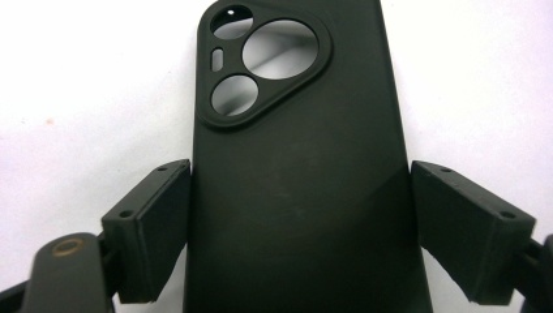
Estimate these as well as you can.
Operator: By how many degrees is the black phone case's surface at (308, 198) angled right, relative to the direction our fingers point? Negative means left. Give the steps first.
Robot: Normal (right, down, forward): [-0.03, -0.20, -0.98]
Fingers: [0.00, -0.30, 0.95]
Result: -2
